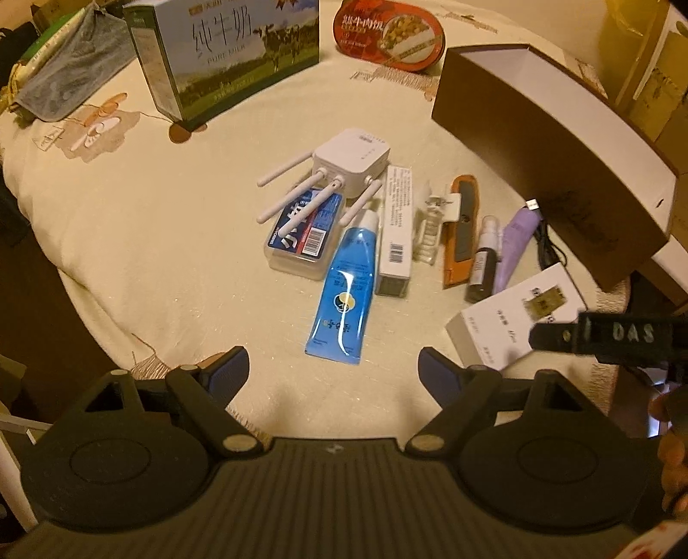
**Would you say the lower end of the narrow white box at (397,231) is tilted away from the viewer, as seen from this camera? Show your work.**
Ends: lower (392,297); upper (399,165)
Axis, upper to lower (right, down, forward): (-0.13, 0.90, -0.42)
Result: No.

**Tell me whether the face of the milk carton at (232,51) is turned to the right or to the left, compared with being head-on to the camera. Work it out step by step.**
Normal (right, down, forward): (0.76, 0.59, -0.26)
Result: To the right.

